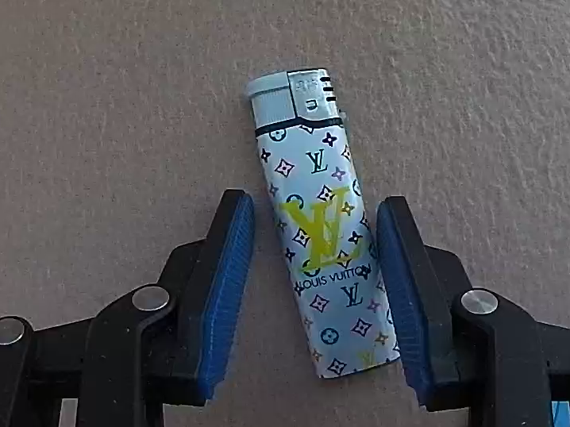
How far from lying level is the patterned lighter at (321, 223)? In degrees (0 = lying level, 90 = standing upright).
1°.
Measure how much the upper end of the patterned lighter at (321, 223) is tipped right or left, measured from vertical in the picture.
Left by 13°.
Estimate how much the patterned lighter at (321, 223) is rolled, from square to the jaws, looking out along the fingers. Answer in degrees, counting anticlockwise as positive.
15
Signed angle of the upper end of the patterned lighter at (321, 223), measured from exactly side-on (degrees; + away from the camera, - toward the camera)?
-2
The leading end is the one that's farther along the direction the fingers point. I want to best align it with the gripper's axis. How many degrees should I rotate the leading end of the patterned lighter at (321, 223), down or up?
Turn it down by 59°.
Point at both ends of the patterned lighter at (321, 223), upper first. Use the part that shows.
(287, 71) and (356, 373)
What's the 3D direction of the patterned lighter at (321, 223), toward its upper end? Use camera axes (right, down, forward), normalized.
[-0.21, -0.98, 0.00]
